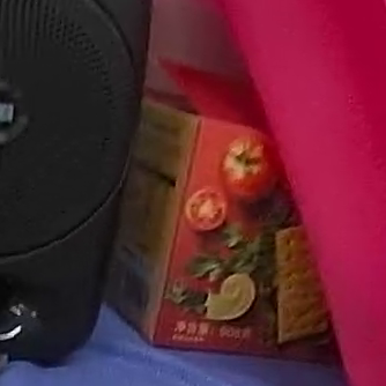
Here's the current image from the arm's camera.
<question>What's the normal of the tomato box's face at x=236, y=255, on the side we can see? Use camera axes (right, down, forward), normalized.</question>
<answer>[0.42, 0.25, -0.88]</answer>
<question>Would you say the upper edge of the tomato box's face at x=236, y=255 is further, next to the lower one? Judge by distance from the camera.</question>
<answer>no</answer>
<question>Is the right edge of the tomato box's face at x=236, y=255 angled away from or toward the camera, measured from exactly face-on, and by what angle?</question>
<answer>28 deg away</answer>
